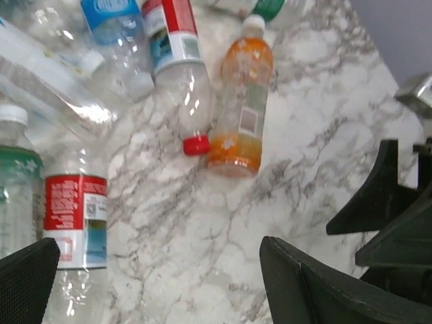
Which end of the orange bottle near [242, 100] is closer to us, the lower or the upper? Lower.
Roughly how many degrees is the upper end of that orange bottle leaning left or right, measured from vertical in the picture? Right by 8°.
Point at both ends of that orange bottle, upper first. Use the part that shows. [255, 15] and [231, 176]
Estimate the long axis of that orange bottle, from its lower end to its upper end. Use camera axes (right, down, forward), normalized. x=0.15, y=-0.93, z=0.34
